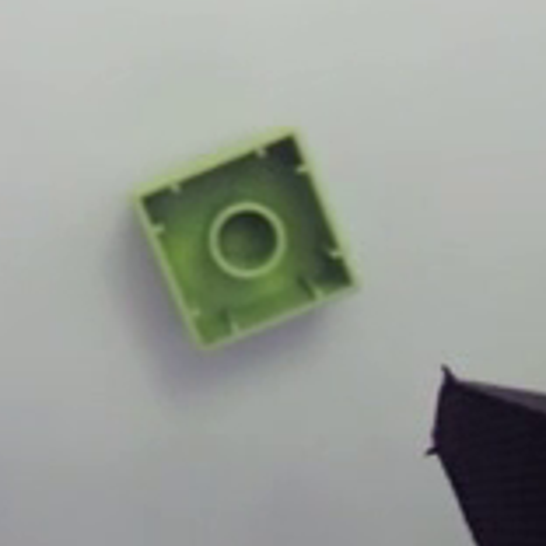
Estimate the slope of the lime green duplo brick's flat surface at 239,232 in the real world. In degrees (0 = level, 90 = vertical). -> 1 degree.
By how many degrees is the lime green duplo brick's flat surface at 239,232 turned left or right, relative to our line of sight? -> Right by 3 degrees.
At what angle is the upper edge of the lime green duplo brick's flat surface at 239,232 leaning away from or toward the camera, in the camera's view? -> Toward the camera by 8 degrees.
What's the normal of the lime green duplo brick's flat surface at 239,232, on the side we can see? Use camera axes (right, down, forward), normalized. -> x=0.09, y=0.18, z=-0.98
